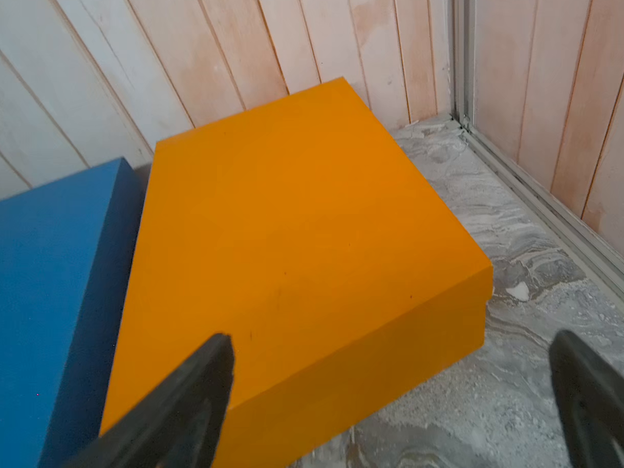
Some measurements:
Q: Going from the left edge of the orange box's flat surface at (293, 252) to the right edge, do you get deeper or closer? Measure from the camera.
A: Closer.
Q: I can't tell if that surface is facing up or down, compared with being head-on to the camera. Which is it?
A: Up.
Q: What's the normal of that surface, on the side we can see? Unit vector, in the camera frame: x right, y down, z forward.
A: x=-0.30, y=-0.64, z=-0.71
